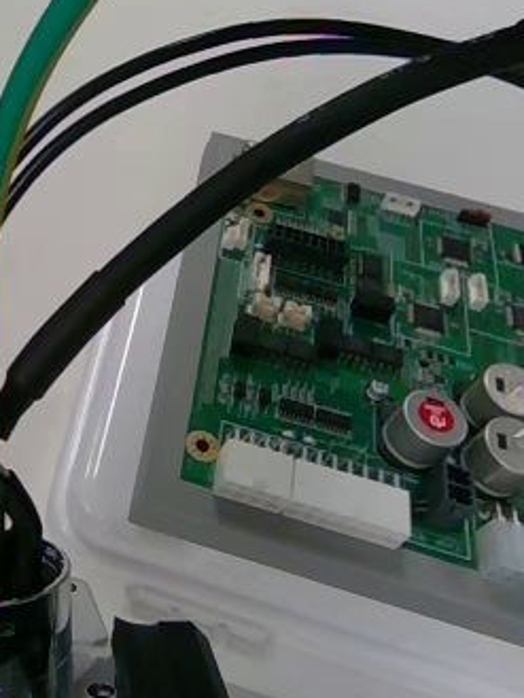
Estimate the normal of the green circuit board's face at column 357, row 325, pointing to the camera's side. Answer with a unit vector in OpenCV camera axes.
(0.34, -0.54, -0.77)
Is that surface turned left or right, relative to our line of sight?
right
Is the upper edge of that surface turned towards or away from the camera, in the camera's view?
away
